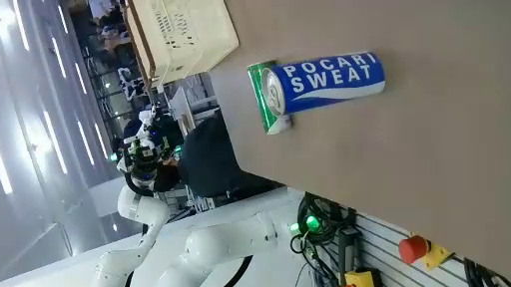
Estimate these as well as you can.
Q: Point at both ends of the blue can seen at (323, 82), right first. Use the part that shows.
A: (383, 69) and (264, 97)
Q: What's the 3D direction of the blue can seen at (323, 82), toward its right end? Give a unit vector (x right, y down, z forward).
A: (0.91, -0.30, 0.28)
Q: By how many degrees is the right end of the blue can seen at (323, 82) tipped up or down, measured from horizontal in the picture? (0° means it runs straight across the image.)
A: up by 13 degrees
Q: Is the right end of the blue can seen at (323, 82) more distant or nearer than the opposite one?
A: more distant
